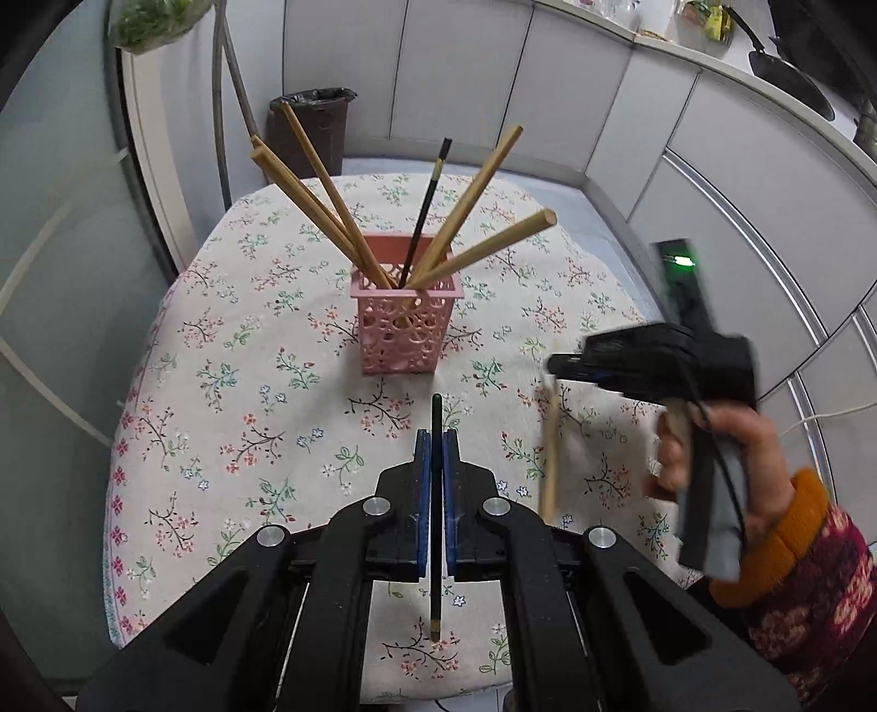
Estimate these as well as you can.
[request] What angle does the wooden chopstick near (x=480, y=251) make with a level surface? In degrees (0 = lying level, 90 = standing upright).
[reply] 55 degrees
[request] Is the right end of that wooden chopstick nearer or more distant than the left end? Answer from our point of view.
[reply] Nearer
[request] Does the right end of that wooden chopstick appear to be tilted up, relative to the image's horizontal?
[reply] Yes
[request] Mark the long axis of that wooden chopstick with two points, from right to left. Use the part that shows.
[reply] (x=555, y=214) and (x=407, y=290)
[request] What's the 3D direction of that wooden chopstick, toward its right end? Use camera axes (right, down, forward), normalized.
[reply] (0.53, -0.09, -0.84)
